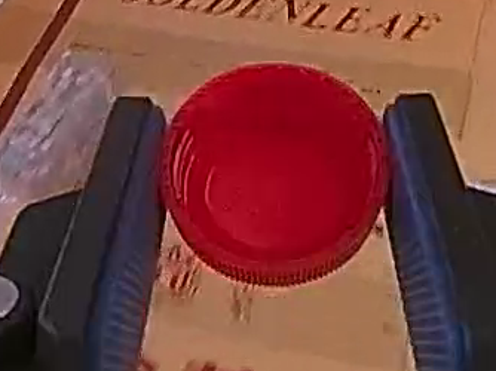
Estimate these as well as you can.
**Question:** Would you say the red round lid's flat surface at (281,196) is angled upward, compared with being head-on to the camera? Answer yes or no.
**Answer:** Yes.

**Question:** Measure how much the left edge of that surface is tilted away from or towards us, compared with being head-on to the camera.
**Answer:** 11 degrees away.

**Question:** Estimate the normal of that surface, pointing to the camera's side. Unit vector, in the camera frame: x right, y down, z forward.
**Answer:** (-0.22, -0.28, -0.93)

